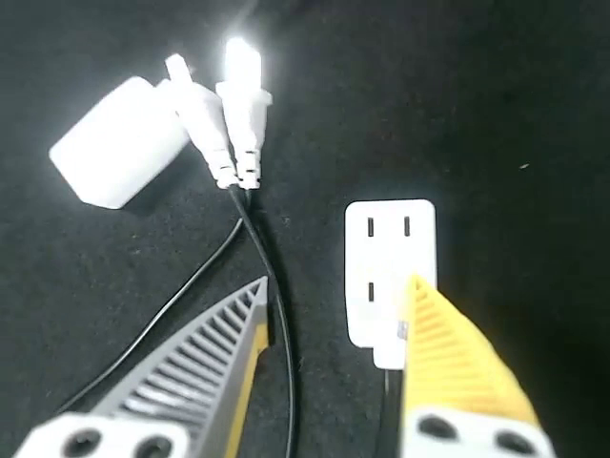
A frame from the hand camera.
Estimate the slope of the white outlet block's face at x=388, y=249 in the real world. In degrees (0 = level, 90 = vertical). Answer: 1°
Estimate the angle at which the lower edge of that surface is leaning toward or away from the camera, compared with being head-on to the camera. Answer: 3° toward
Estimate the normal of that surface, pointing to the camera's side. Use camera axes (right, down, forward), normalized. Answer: x=-0.19, y=-0.09, z=-0.98
